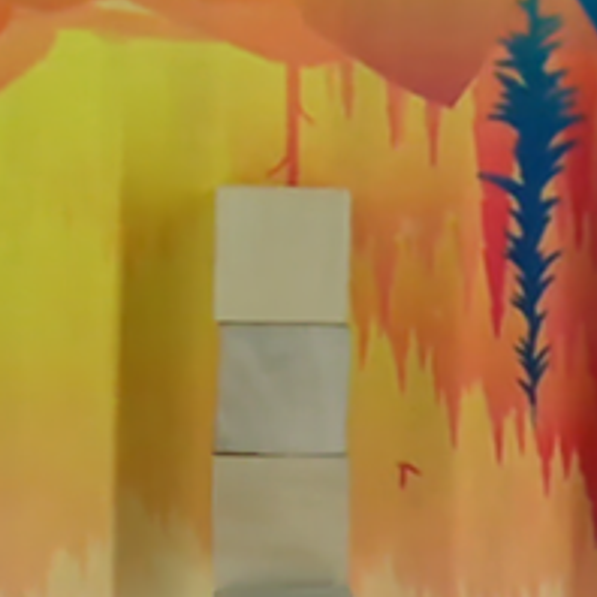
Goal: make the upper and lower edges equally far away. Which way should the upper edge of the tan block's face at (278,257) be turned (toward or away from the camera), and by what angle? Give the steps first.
Normal (right, down, forward): x=0.05, y=0.01, z=-1.00
Result: turn it 1 deg toward the camera
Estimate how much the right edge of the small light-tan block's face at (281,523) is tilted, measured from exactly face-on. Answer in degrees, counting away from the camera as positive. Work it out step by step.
Normal (right, down, forward): x=0.02, y=0.06, z=-1.00
Result: 0
